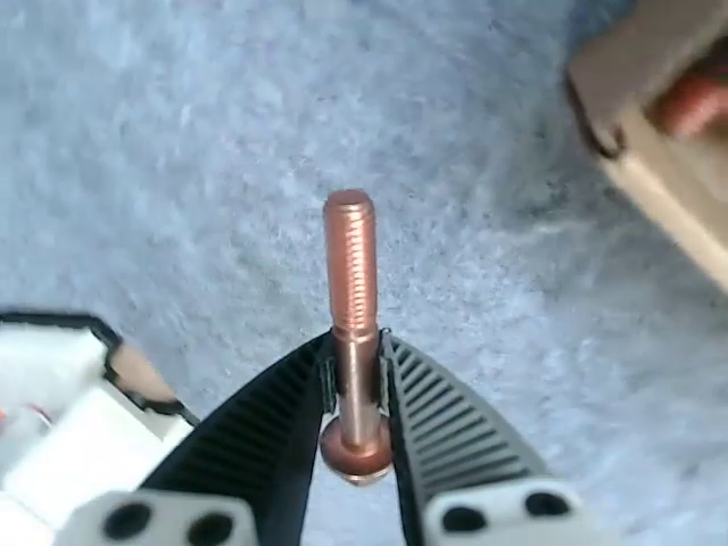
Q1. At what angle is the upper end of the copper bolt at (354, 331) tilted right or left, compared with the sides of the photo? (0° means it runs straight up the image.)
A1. 2° left

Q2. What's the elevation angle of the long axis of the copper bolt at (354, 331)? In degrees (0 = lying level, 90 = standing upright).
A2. 4°

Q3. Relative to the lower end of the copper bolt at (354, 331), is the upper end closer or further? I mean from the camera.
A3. closer

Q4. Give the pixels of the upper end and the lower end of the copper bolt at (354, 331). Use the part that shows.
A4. (350, 190) and (359, 484)

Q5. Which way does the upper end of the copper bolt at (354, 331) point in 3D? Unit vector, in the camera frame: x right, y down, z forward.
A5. [-0.02, -0.88, -0.47]

